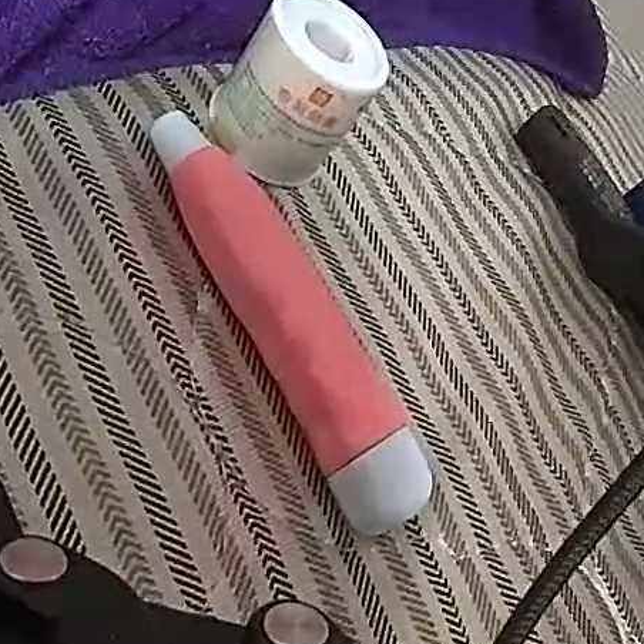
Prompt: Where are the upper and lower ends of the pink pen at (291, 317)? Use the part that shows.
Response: (158, 118) and (406, 525)

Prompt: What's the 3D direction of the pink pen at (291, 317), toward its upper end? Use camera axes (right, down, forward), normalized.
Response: (-0.55, -0.81, 0.18)

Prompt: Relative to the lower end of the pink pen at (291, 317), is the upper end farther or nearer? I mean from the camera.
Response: farther

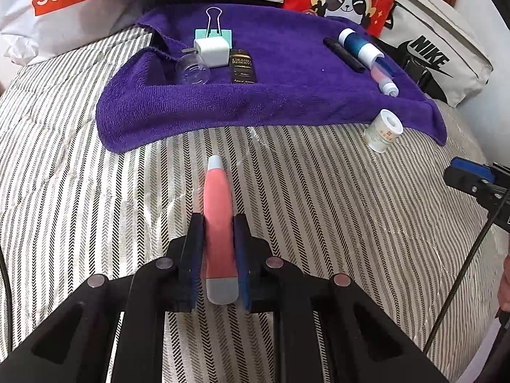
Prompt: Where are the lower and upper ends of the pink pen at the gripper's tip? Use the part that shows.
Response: (222, 304) and (216, 155)

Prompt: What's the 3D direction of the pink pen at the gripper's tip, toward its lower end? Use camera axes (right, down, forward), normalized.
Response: (0.11, 0.91, -0.40)

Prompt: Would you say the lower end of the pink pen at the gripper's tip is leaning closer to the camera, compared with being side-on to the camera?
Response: yes

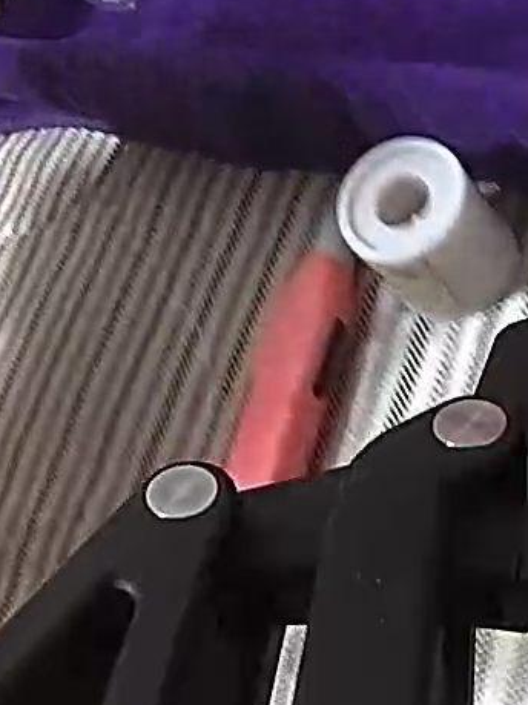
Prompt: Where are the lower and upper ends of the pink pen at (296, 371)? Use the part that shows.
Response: (263, 493) and (334, 249)

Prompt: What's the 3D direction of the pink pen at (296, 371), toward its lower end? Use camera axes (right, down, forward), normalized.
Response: (-0.32, 0.91, -0.24)

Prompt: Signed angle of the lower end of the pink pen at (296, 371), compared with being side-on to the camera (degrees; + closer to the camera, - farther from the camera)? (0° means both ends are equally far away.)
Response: 14

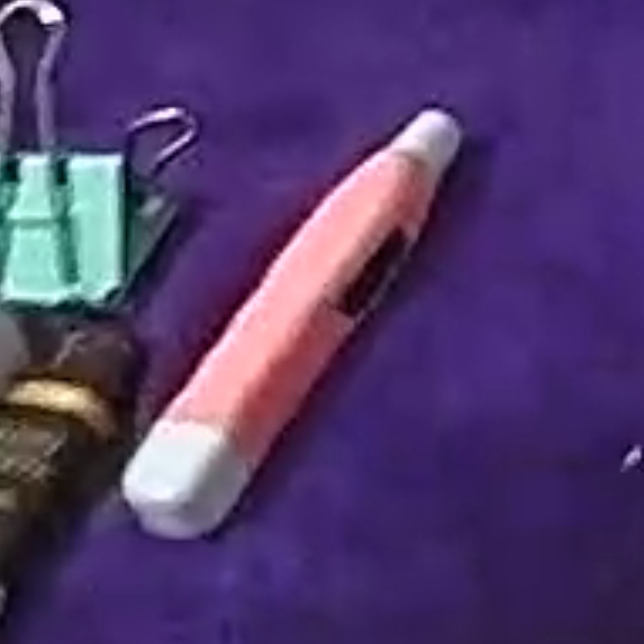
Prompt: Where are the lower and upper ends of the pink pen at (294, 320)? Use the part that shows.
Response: (149, 532) and (447, 113)

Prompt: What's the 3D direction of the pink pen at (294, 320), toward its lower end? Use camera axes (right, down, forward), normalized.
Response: (-0.52, 0.72, -0.46)

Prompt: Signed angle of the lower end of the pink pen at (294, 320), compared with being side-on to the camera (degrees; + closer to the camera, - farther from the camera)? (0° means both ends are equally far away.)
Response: 27

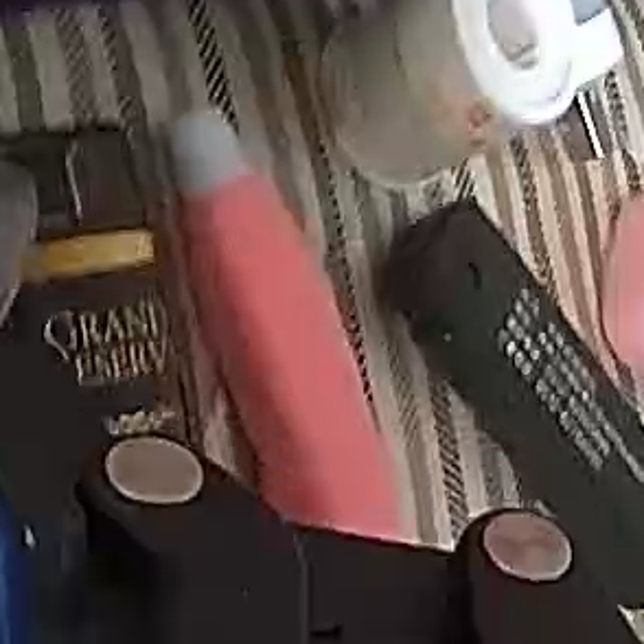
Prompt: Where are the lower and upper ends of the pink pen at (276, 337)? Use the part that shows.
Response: (352, 564) and (188, 113)

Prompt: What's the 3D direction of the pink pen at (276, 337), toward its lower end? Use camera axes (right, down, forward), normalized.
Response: (0.39, 0.92, 0.04)

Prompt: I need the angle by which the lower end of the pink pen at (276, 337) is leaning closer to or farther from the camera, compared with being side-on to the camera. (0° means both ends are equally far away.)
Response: 2° farther

